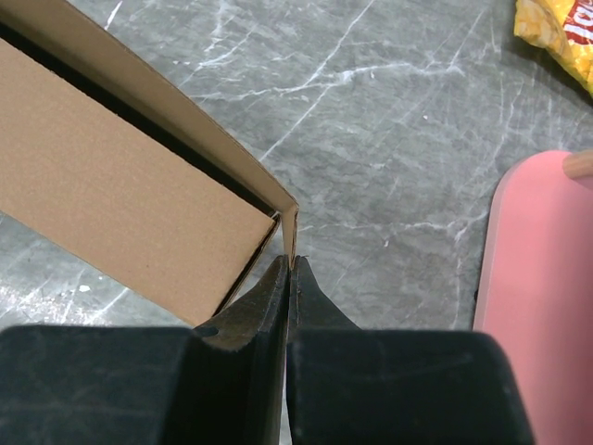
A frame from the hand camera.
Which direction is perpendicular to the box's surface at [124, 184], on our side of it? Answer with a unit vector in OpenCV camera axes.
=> [0.09, 0.04, -1.00]
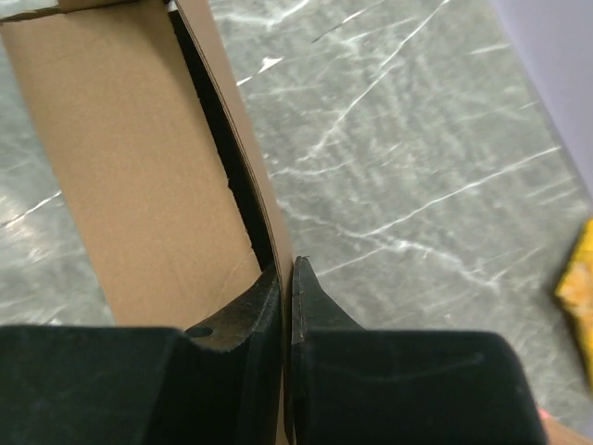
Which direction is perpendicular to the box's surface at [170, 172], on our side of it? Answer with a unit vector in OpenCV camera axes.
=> [0.33, -0.10, -0.94]
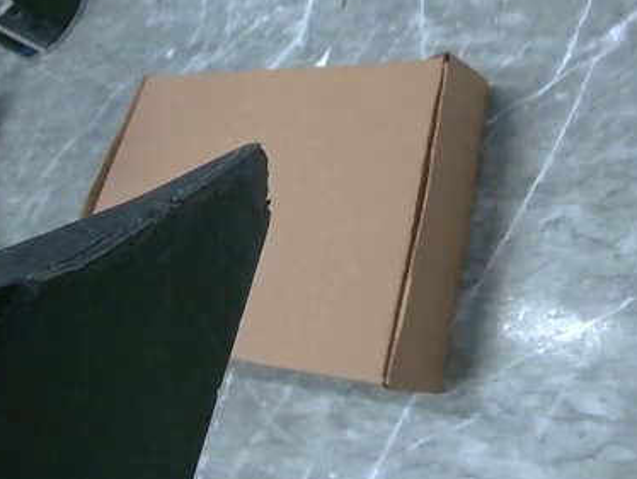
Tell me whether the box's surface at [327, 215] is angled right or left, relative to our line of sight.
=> Left
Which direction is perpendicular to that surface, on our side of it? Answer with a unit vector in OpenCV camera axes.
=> [-0.56, -0.25, -0.79]
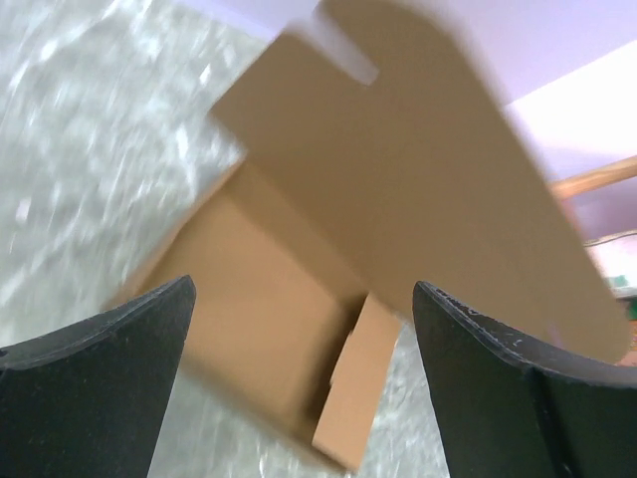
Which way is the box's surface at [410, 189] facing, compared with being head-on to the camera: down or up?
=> Down
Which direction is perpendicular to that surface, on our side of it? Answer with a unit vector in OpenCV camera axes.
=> [-0.46, 0.74, -0.49]
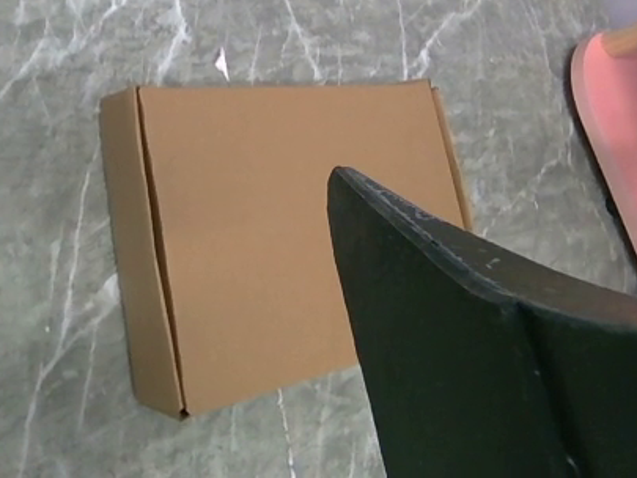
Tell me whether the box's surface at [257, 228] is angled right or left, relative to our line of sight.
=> Right
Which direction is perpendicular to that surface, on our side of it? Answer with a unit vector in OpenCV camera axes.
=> [0.63, -0.11, -0.77]
